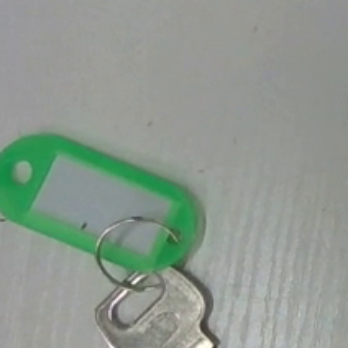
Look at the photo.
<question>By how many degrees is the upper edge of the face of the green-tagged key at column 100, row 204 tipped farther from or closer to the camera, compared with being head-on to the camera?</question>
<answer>5 degrees farther from the camera.</answer>
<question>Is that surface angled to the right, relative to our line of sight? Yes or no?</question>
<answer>No.</answer>
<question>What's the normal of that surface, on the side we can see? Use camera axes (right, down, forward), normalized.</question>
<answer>(-0.43, -0.12, -0.89)</answer>
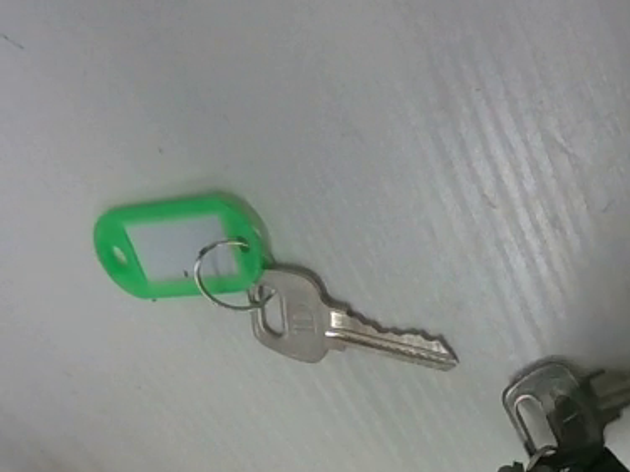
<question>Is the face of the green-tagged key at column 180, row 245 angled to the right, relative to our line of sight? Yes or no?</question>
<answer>No.</answer>
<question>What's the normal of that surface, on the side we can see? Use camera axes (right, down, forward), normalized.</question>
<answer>(-0.53, 0.31, -0.79)</answer>
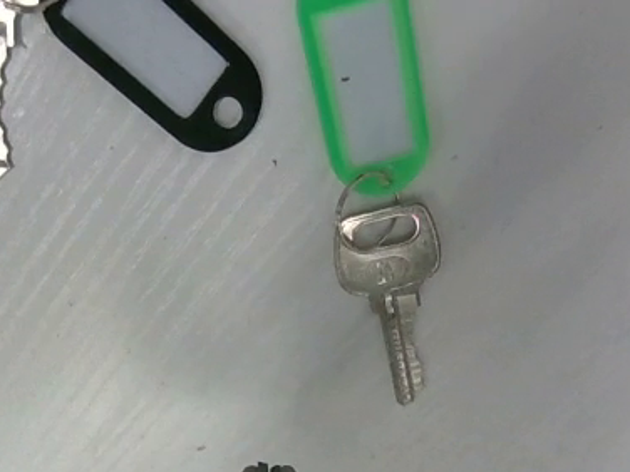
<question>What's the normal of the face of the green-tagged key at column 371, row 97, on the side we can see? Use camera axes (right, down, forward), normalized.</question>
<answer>(0.17, 0.22, -0.96)</answer>
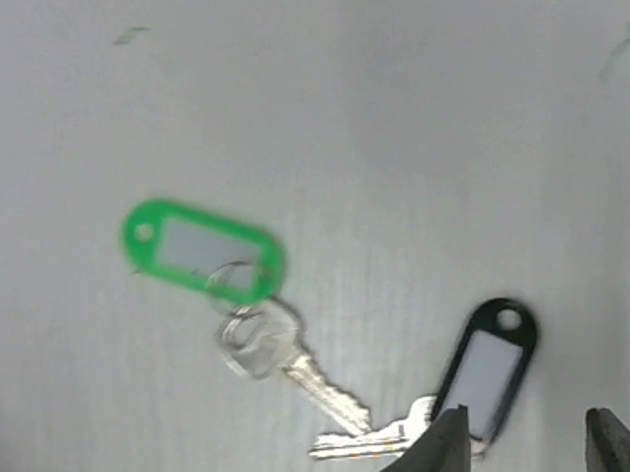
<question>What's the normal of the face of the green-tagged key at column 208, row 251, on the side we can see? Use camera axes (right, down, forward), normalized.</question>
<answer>(-0.36, 0.01, -0.93)</answer>
